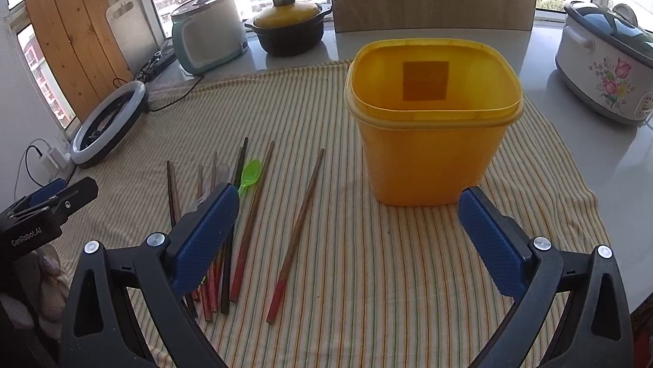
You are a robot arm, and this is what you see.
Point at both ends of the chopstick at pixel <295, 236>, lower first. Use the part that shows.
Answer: <269, 322> and <323, 148>
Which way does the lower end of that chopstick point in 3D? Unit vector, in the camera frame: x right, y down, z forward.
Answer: x=-0.23, y=0.83, z=-0.51
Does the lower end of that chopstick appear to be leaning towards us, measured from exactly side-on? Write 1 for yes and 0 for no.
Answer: 1
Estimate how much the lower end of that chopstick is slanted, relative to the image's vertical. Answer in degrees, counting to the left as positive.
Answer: 17
